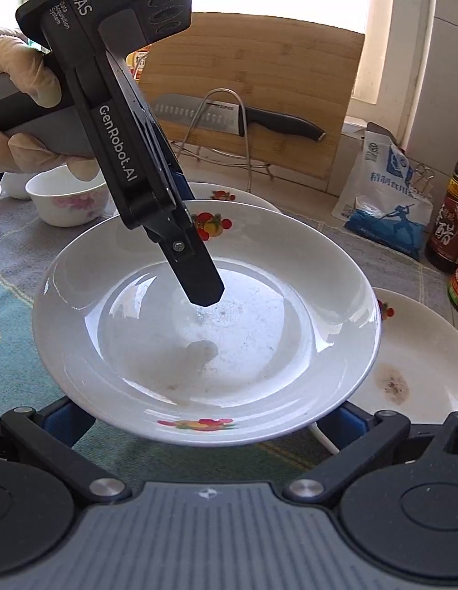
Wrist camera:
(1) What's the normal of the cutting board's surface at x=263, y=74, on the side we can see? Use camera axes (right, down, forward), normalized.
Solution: x=-0.35, y=0.18, z=-0.92
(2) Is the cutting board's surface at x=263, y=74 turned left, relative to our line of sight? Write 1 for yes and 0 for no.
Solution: 1
